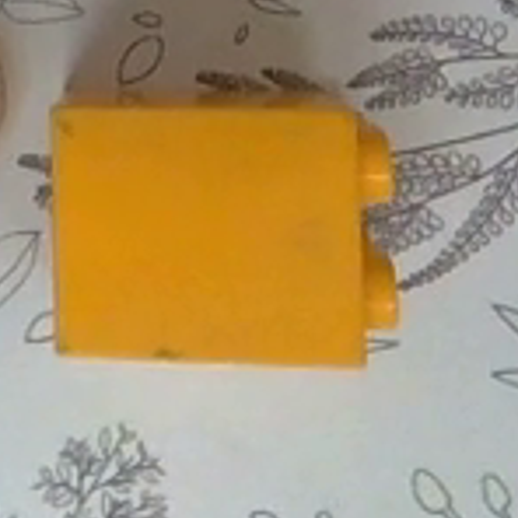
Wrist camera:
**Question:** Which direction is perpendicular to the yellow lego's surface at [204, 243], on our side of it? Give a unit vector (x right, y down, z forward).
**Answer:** x=0.08, y=0.18, z=-0.98

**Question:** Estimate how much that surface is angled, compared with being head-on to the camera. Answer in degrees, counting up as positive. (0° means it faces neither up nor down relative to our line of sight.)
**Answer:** -10

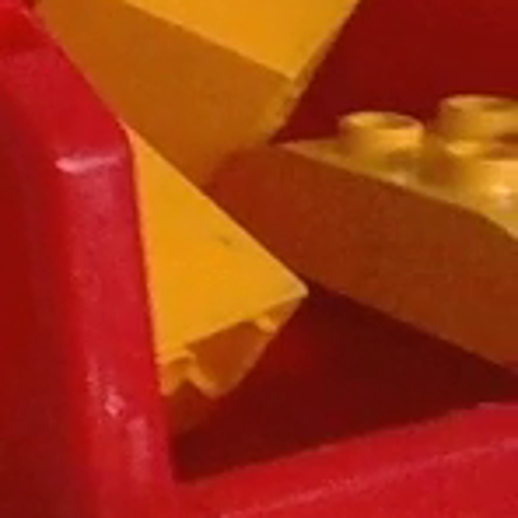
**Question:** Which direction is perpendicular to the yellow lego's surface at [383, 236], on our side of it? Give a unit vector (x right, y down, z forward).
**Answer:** x=-0.77, y=0.20, z=-0.61

